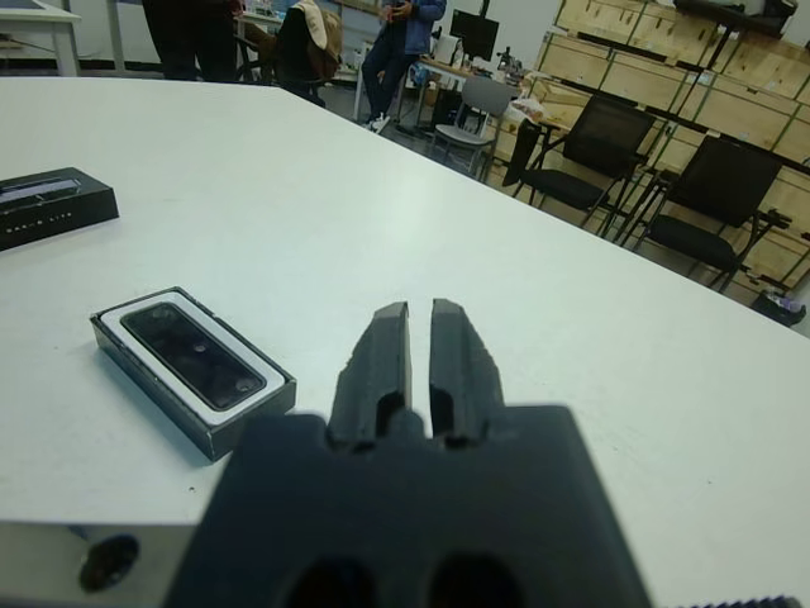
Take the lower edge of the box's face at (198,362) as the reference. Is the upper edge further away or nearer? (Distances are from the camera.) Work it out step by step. Normal (right, down, forward): (0.23, -0.81, -0.55)
Result: further away
